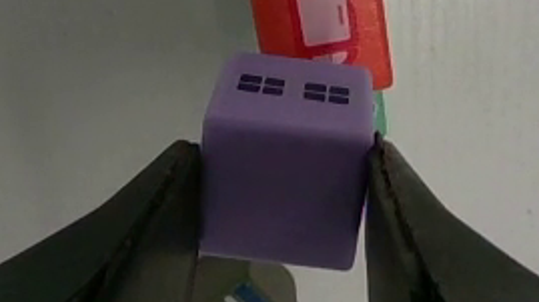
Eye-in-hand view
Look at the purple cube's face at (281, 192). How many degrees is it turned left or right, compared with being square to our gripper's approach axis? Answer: 0°
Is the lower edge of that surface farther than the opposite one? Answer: yes
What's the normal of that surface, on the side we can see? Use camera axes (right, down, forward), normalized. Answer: x=-0.06, y=0.47, z=-0.88
